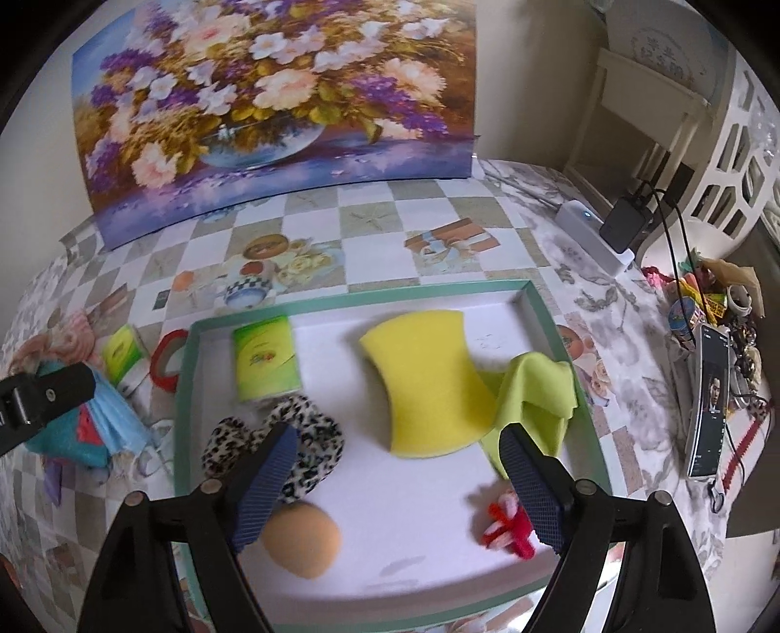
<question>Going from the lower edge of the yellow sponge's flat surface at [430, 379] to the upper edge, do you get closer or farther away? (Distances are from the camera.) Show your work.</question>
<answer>Normal (right, down, forward): [-0.03, -0.54, -0.84]
Result: farther away</answer>
